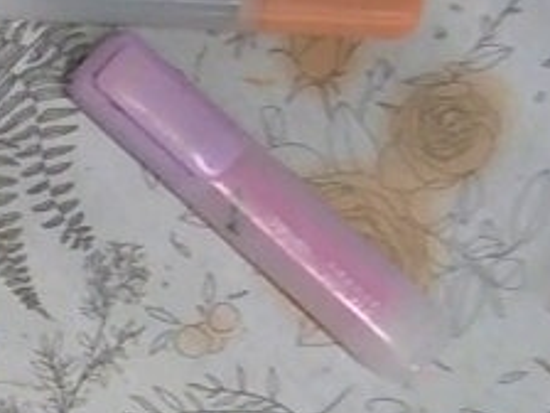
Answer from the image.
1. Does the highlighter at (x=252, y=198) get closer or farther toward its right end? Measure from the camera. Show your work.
Ends: right (x=431, y=359); left (x=91, y=55)
Axis, left to right (right, down, forward): [0.69, 0.67, 0.27]
Result: Farther.
